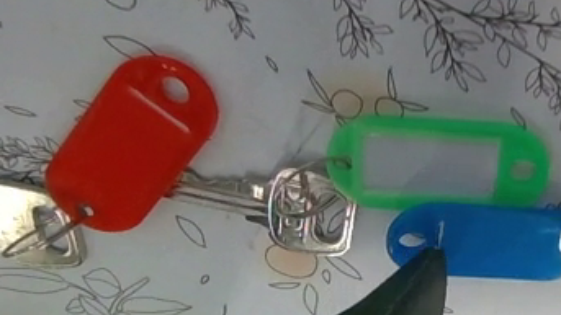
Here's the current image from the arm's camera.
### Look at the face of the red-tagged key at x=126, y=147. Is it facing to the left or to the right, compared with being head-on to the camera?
Left.

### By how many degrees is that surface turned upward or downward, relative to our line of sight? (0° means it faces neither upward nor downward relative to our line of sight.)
Down by 25 degrees.

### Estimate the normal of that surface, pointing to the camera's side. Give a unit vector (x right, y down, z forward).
(-0.27, 0.39, -0.88)

